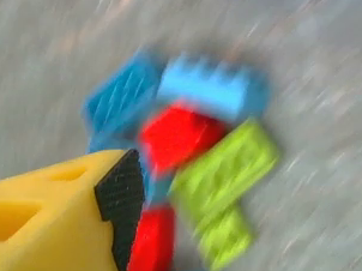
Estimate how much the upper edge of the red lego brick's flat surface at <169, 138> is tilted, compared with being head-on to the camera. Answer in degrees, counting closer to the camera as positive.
4
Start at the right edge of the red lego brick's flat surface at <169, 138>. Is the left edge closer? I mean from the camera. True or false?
false
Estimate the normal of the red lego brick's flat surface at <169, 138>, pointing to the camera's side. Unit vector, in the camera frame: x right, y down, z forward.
[-0.60, 0.06, -0.80]
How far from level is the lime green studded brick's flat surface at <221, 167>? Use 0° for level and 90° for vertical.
10 deg
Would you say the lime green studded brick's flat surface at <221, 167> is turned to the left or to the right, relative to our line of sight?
left
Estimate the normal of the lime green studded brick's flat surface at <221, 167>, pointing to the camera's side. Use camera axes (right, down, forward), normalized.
[-0.48, 0.06, -0.88]
